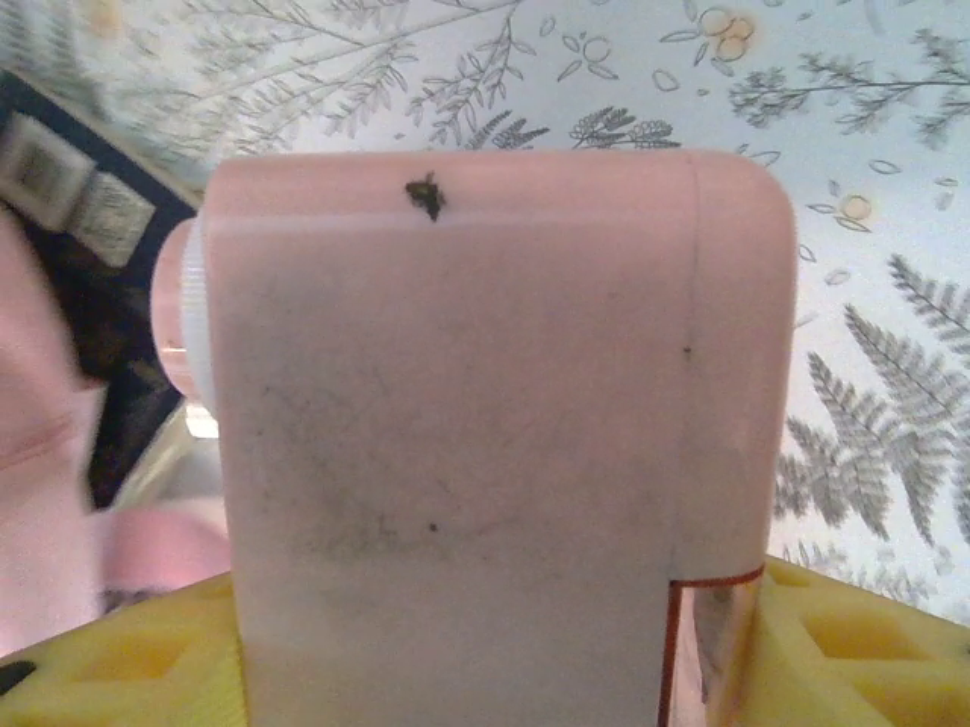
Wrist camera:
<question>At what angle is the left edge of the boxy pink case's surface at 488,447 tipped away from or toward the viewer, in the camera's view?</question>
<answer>Away by 1 deg</answer>
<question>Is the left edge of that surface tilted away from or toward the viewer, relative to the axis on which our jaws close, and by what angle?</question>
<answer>Away by 2 deg</answer>
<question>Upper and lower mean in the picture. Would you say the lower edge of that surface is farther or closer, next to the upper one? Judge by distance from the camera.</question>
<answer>Farther</answer>
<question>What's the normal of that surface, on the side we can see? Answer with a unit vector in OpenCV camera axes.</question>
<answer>[-0.03, 0.20, -0.98]</answer>
